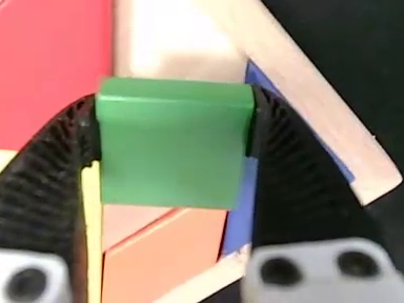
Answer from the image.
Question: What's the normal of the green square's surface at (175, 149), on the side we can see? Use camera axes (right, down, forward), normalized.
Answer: [0.03, 0.66, -0.75]

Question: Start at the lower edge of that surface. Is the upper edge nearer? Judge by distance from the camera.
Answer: Yes

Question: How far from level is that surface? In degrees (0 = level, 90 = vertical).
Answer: 6°

